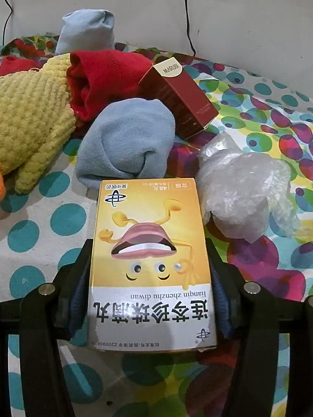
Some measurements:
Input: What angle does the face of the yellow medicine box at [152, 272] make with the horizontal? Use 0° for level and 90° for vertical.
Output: 1°
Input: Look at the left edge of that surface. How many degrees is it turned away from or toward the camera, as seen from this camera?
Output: away by 1°
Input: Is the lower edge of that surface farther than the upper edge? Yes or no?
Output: no
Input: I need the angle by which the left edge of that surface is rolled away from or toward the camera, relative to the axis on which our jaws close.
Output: away by 2°
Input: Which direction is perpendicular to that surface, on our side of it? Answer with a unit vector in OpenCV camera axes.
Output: [-0.01, -0.54, -0.84]
